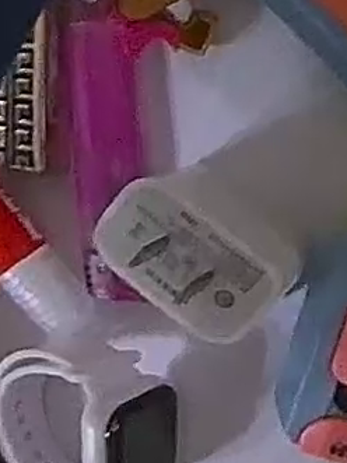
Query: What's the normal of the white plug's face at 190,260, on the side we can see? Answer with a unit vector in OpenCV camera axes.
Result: x=-0.32, y=0.18, z=-0.93
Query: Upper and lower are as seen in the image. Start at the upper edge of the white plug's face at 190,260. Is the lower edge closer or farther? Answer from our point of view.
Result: farther
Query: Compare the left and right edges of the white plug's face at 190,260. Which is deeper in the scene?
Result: left
